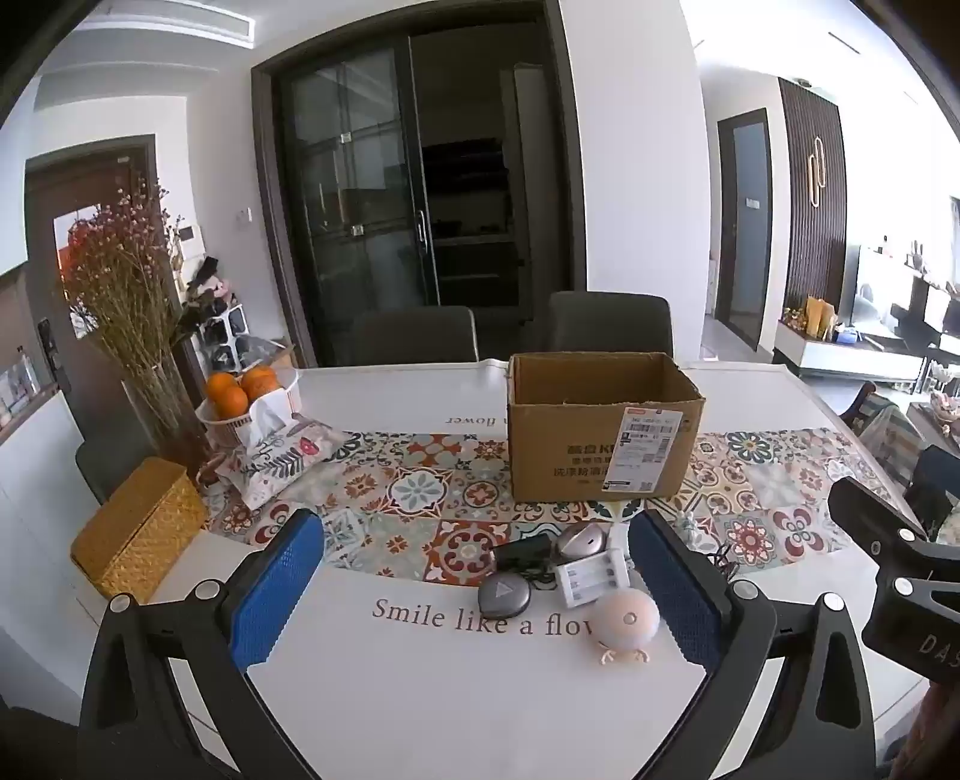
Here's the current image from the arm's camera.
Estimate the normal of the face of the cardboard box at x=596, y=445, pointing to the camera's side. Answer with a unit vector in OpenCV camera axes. (-0.12, 0.48, -0.87)
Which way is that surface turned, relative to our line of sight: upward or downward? down
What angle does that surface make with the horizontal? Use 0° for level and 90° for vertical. 90 deg
